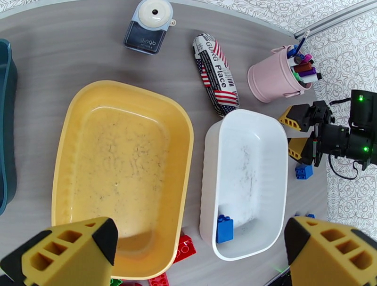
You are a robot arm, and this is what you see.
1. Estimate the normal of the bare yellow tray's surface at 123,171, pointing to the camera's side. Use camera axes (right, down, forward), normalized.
[0.44, -0.09, -0.89]
